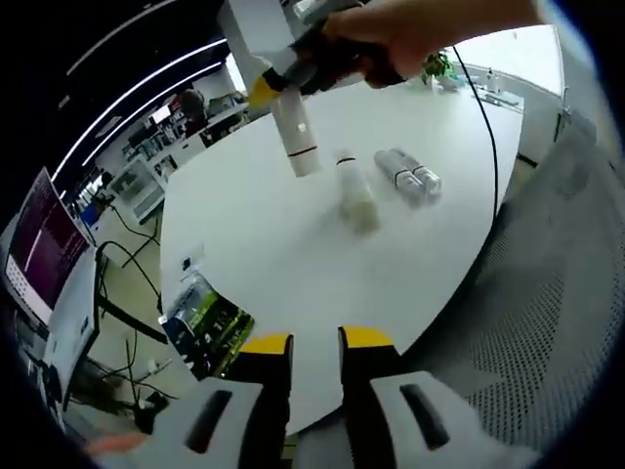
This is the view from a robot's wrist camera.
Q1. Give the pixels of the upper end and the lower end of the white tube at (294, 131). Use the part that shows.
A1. (280, 89) and (309, 174)

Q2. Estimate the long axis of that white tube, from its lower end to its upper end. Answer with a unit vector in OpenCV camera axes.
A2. (-0.30, -0.84, -0.45)

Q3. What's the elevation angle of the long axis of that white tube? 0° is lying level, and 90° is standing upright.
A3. 72°

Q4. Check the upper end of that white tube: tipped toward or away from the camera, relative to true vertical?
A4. away

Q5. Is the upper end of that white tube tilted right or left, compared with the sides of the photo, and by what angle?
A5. left by 19°

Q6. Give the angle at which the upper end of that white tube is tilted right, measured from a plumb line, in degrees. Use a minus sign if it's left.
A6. 1

